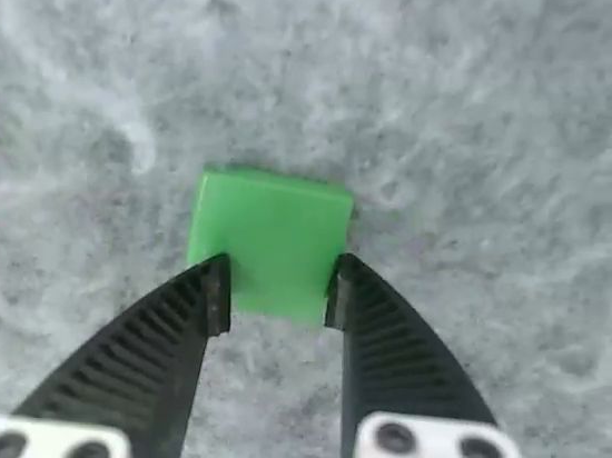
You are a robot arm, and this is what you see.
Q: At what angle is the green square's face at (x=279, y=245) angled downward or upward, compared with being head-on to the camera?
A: 25° down
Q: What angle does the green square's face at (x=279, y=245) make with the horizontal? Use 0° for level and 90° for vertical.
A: 5°
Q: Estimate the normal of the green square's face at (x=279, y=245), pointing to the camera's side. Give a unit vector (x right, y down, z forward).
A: x=0.01, y=0.39, z=-0.92
